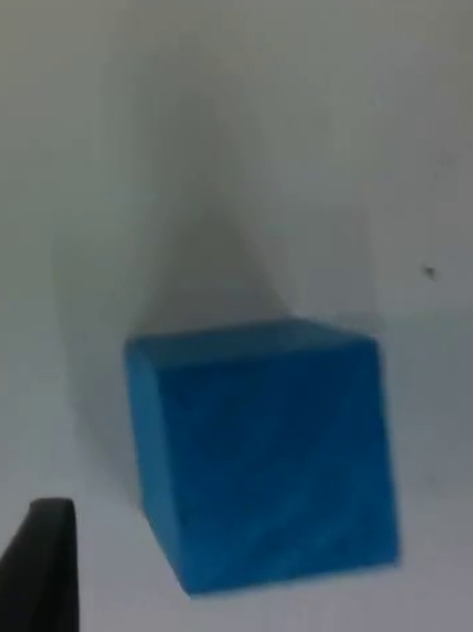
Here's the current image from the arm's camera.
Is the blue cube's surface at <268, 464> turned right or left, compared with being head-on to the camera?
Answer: Right.
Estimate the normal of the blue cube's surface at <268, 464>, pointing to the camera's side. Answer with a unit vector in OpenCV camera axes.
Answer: (0.28, 0.00, -0.96)
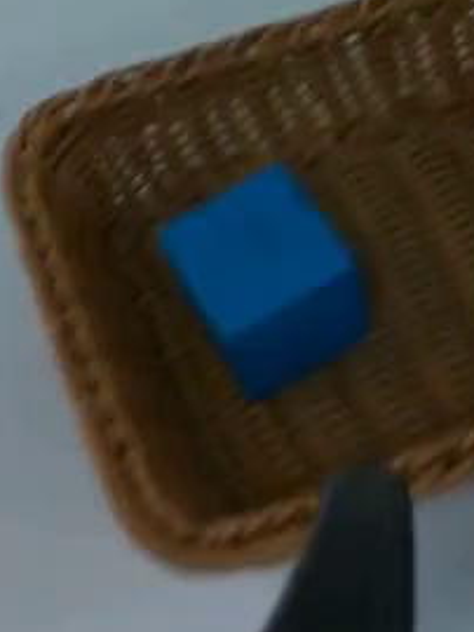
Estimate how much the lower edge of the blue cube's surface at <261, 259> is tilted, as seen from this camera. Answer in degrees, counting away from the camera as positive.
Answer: -30
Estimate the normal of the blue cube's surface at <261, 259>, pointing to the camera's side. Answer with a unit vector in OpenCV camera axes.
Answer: (-0.14, -0.47, -0.87)
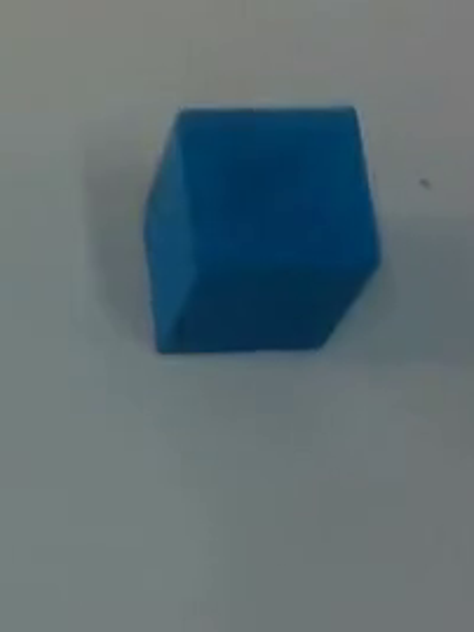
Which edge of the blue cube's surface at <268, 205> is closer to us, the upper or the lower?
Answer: Lower.
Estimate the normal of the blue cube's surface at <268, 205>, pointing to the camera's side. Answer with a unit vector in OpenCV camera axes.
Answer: (0.22, -0.52, -0.83)
